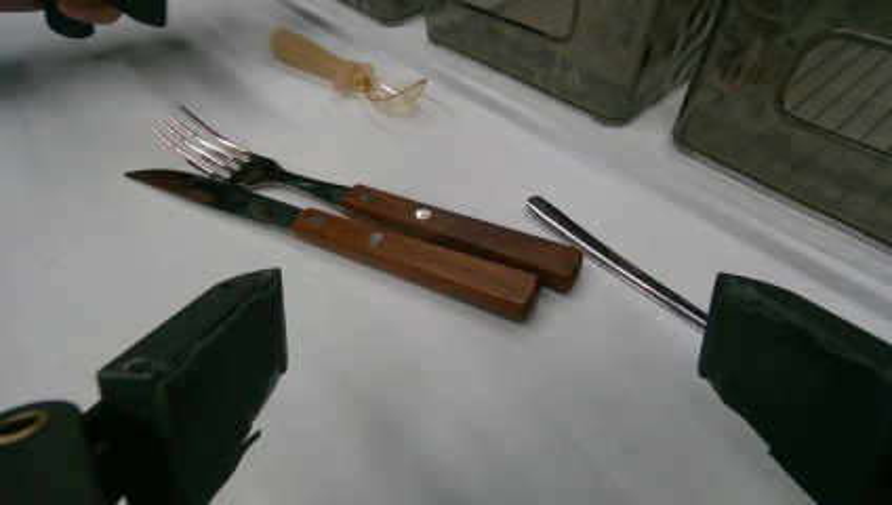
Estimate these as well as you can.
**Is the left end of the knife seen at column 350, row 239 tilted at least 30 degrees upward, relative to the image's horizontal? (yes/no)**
No.

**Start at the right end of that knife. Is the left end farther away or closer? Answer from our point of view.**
Farther away.

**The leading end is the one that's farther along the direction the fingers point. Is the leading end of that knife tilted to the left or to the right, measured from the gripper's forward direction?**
Left.

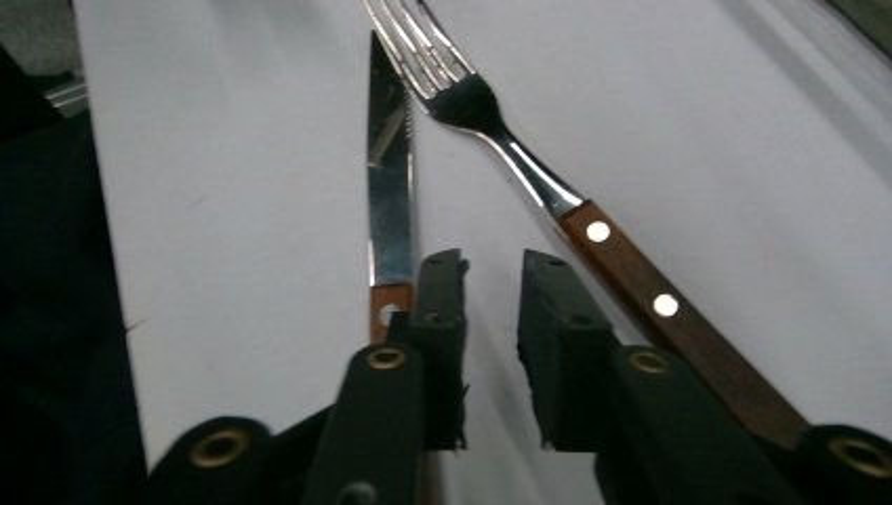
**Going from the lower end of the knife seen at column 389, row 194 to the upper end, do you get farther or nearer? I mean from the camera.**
Farther.

